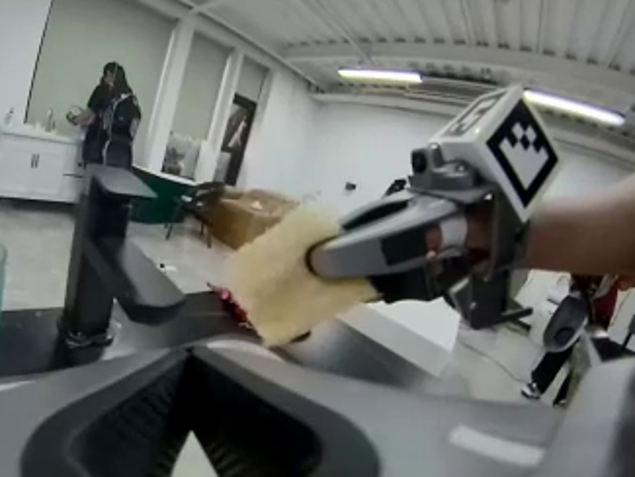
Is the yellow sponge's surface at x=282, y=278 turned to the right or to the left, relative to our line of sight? To the right
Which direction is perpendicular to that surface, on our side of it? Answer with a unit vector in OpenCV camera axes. [0.27, -0.05, -0.96]
